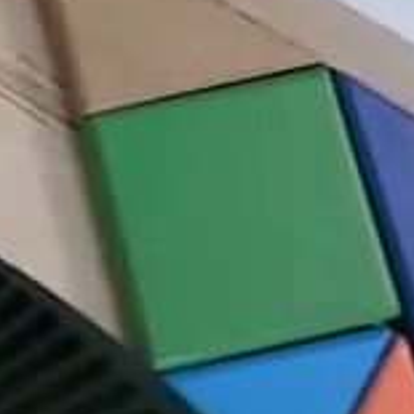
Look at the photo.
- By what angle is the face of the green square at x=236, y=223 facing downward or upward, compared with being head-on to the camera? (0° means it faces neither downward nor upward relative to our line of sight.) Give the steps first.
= Normal (right, down, forward): [0.24, -0.11, -0.96]
Result: 6° up
